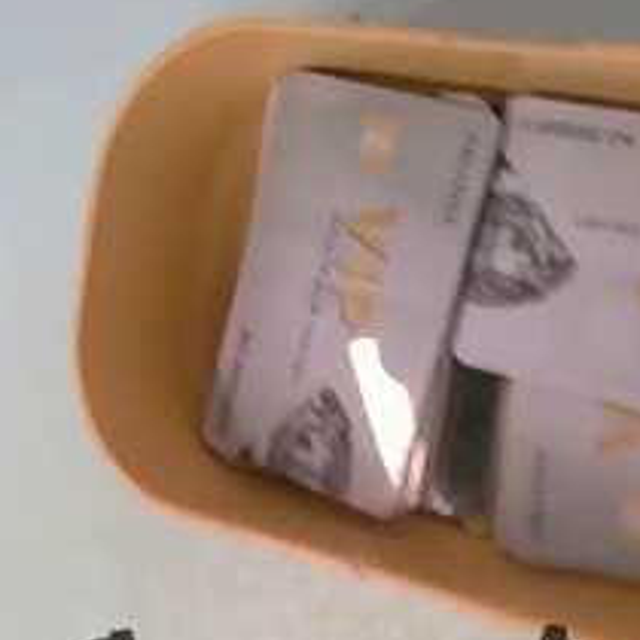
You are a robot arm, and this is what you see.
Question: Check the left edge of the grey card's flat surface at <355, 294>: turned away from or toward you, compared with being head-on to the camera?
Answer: Away.

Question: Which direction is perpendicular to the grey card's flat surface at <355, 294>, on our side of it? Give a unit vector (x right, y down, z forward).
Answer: (-0.52, -0.04, -0.85)

